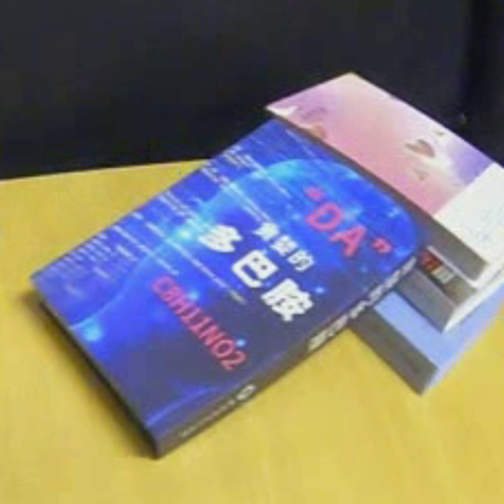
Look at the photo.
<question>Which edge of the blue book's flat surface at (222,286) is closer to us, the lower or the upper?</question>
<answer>Lower.</answer>
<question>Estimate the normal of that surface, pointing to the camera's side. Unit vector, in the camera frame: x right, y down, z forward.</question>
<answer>[0.00, -0.64, -0.77]</answer>
